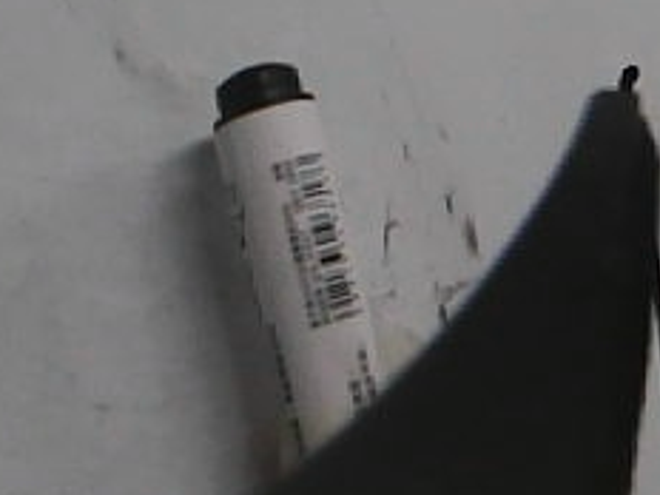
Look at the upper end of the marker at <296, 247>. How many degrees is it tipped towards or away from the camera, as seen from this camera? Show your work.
Ends: upper <245, 69>; lower <349, 435>
Axis, lower to upper (right, down, forward): x=-0.32, y=-0.95, z=0.00
Result: 0 degrees
